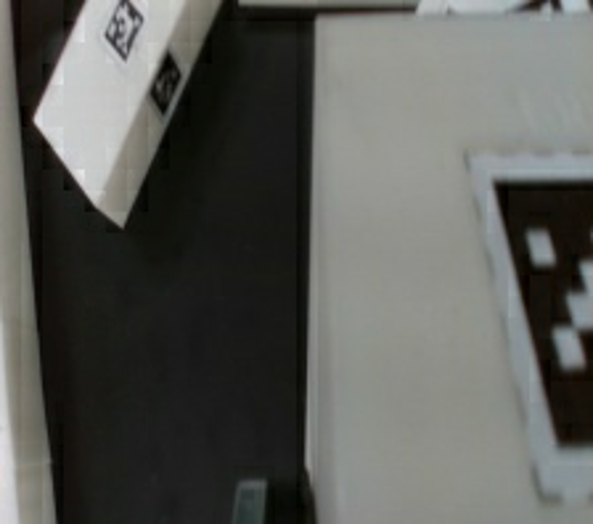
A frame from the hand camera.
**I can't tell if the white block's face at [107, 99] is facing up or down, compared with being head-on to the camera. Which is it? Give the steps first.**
Normal (right, down, forward): [-0.11, -0.17, -0.98]
Result: Up.

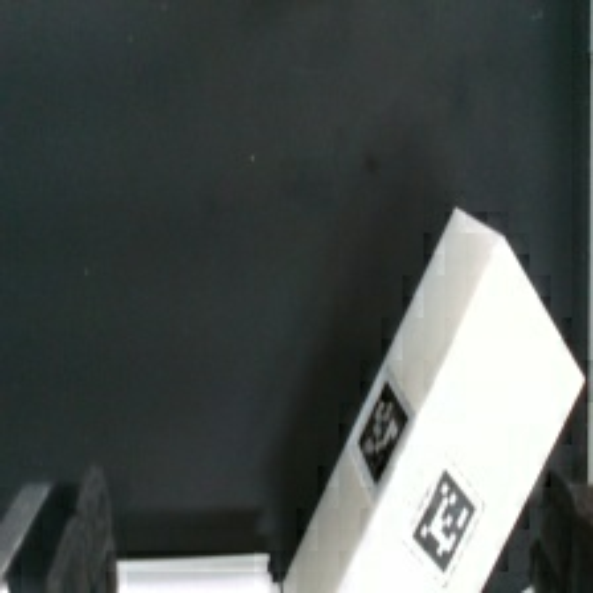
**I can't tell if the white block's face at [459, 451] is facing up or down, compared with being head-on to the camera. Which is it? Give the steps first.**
Normal (right, down, forward): [0.19, 0.27, -0.94]
Result: Down.

